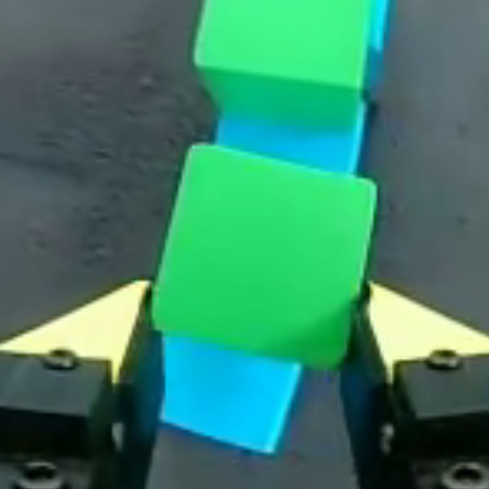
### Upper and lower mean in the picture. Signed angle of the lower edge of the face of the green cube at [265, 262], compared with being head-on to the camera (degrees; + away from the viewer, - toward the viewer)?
-2

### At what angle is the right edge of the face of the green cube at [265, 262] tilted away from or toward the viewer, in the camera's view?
3° toward

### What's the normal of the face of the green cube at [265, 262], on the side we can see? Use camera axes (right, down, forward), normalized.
[-0.09, -0.07, -0.99]

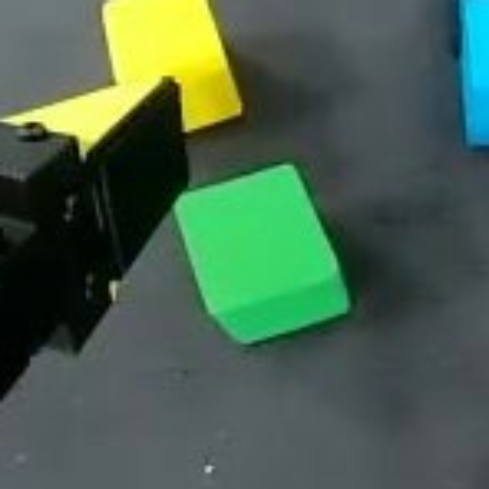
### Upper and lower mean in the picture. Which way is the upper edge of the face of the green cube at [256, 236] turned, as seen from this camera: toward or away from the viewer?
away

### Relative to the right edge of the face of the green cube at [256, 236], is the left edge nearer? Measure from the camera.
no

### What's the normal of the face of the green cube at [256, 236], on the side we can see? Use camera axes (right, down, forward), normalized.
[-0.19, -0.35, -0.92]

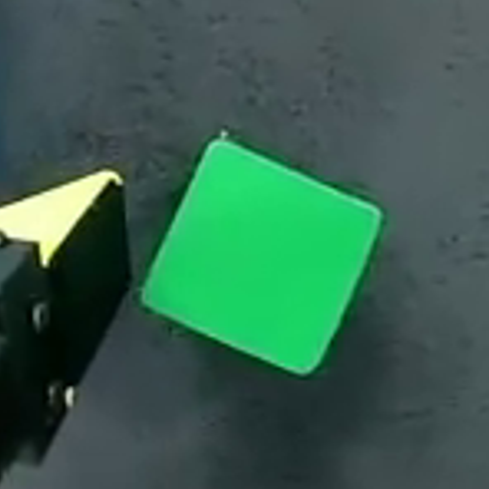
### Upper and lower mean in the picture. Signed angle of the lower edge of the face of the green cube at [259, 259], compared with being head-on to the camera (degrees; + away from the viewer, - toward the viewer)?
5

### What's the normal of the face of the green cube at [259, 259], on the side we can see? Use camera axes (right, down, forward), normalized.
[-0.02, 0.07, -1.00]

